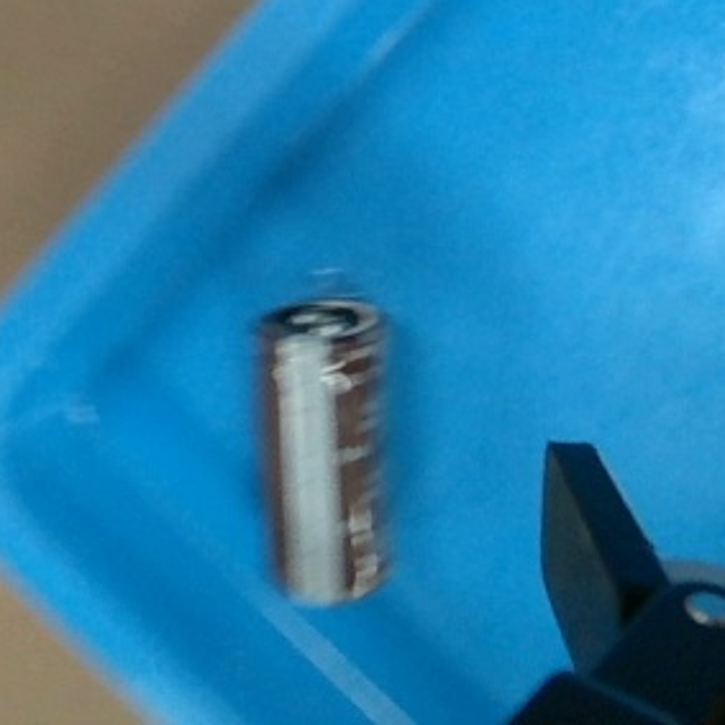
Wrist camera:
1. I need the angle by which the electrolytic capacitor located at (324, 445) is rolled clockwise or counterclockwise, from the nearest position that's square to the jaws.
Counterclockwise by 1 degree
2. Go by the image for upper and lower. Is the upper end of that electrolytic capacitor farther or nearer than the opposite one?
Nearer
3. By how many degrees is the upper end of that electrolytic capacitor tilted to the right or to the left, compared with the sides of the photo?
To the left by 2 degrees
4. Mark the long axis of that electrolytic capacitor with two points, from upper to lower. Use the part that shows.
(320, 298) and (329, 605)
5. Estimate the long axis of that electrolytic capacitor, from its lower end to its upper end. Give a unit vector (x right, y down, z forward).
x=-0.02, y=-0.94, z=-0.33
